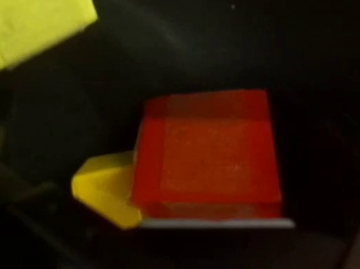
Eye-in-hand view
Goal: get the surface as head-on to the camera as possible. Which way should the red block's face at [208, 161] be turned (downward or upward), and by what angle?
turn it 44° downward

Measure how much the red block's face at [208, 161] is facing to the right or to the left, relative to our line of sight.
6° to the left

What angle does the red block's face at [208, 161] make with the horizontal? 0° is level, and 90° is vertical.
63°

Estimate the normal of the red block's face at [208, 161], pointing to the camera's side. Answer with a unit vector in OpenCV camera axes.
[-0.11, -0.72, -0.68]

